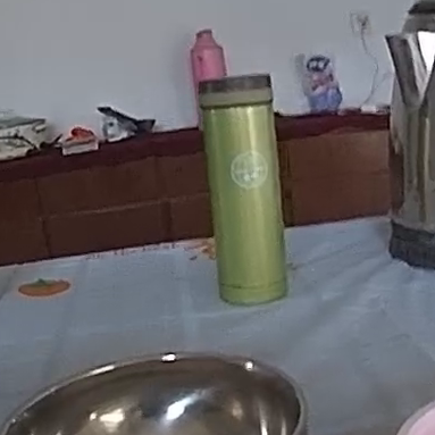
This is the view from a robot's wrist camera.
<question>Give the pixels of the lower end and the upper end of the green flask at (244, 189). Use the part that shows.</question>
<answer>(255, 303) and (231, 76)</answer>
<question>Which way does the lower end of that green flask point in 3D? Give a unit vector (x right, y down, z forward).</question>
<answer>[0.11, 0.98, 0.17]</answer>
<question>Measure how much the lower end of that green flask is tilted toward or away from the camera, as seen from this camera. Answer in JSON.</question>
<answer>{"direction": "away", "degrees": 8}</answer>
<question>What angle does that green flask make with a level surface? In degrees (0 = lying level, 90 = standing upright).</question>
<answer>88°</answer>
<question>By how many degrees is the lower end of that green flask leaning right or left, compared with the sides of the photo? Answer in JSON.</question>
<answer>{"direction": "right", "degrees": 6}</answer>
